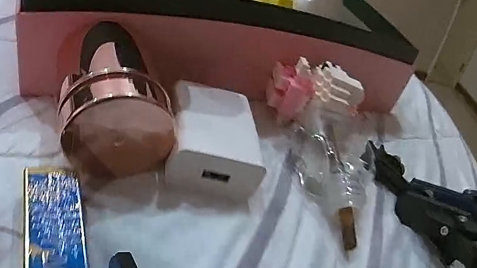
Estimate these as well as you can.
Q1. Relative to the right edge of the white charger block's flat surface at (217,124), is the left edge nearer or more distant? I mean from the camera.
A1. nearer

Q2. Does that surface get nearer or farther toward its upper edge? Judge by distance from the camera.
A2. farther

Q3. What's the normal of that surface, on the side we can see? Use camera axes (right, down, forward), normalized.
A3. x=0.40, y=-0.72, z=-0.57

